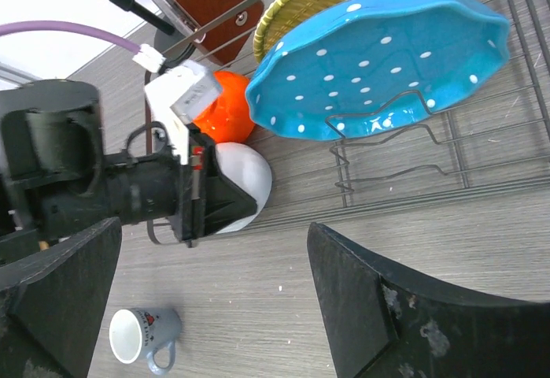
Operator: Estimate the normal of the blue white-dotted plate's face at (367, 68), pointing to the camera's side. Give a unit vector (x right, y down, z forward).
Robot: [0.09, 0.97, -0.25]
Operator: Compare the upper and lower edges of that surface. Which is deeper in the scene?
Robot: Lower.
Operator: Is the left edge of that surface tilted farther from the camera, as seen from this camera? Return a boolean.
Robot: False
